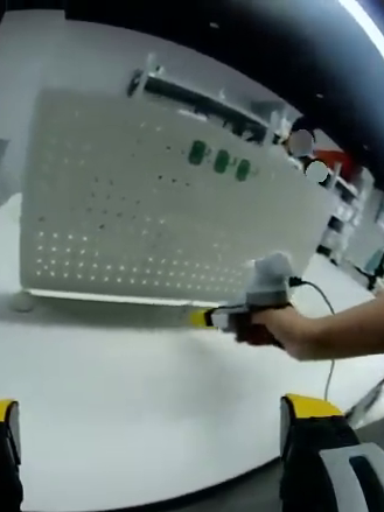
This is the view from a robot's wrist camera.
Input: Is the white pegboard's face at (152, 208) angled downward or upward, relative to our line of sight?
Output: down
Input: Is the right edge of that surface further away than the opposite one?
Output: yep
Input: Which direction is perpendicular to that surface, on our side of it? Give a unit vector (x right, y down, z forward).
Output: [0.39, 0.46, -0.80]
